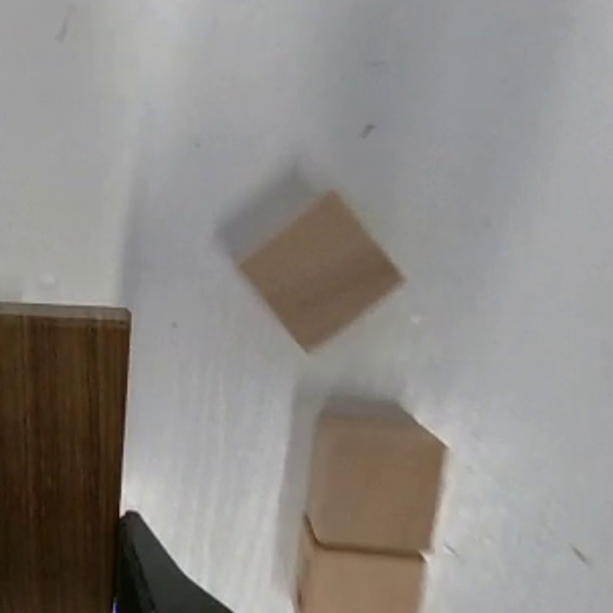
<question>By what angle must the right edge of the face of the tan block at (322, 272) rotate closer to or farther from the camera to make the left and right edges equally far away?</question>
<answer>Turn it closer to the camera by 8 deg</answer>
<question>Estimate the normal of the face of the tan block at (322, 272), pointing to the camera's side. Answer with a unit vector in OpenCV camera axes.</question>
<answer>x=0.12, y=0.04, z=-0.99</answer>
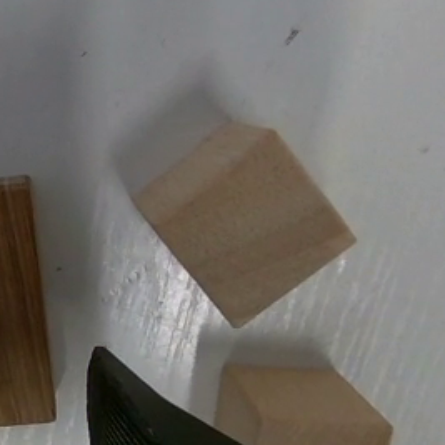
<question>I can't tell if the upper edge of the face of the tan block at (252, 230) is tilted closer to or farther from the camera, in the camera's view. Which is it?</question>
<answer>Closer to the camera</answer>
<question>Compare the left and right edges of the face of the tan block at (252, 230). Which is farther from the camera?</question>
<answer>The right edge</answer>
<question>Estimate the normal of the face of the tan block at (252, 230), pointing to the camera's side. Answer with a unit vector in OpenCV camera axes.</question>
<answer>x=0.27, y=0.21, z=-0.94</answer>
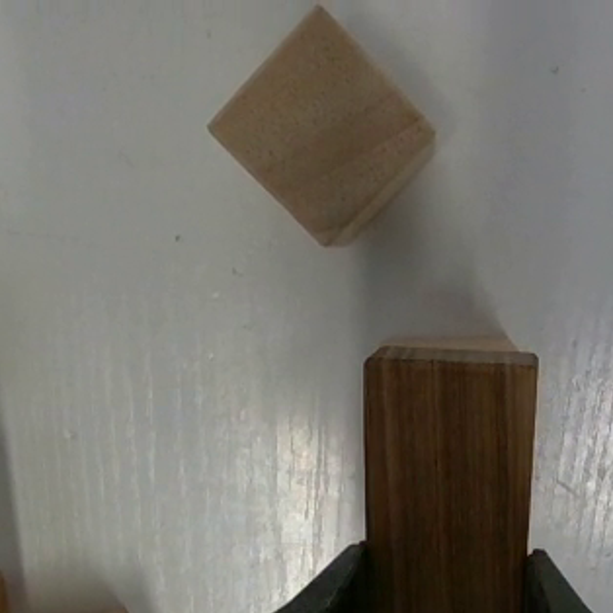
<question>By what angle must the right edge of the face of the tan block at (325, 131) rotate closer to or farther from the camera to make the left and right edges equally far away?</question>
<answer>Turn it farther from the camera by 7 deg</answer>
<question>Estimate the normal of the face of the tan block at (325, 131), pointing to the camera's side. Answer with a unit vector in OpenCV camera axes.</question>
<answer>x=-0.15, y=0.06, z=-0.99</answer>
